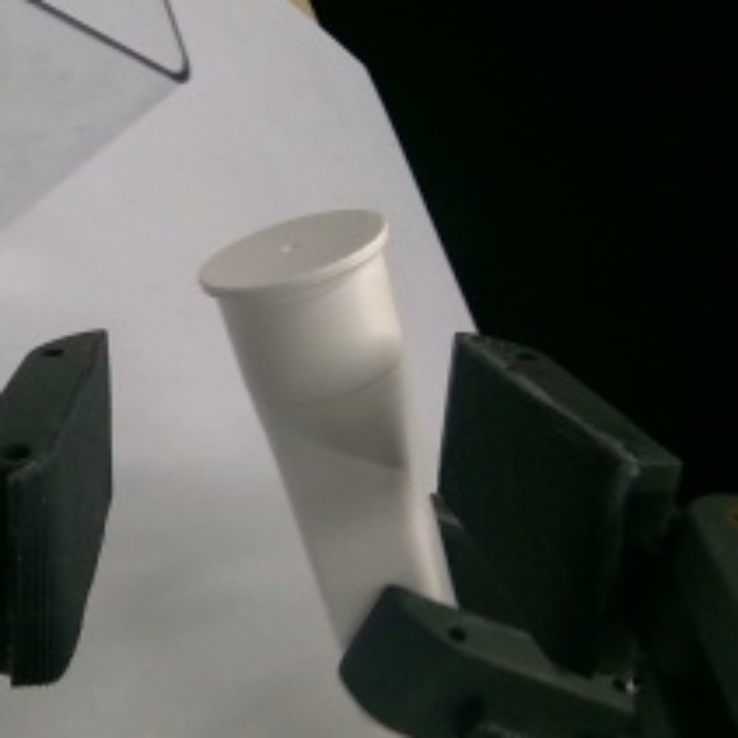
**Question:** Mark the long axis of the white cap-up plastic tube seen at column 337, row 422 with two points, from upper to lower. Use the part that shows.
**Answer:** column 279, row 224 and column 397, row 629

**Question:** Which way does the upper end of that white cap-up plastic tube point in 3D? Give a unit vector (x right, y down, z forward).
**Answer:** x=-0.22, y=-0.85, z=-0.48

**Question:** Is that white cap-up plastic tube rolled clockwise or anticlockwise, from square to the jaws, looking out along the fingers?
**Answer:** anticlockwise

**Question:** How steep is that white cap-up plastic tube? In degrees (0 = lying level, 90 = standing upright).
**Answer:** 19°

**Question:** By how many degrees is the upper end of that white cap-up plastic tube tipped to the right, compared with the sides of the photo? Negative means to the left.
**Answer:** -16

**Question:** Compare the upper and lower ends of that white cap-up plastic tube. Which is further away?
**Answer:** lower

